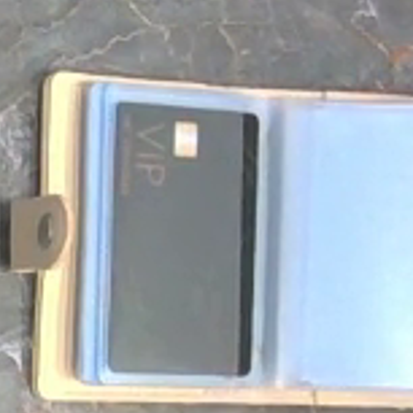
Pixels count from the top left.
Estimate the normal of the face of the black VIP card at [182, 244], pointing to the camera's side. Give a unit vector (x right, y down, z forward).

x=0.64, y=-0.09, z=-0.76

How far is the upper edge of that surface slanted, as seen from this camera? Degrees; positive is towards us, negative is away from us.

-5

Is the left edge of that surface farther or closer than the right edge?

closer

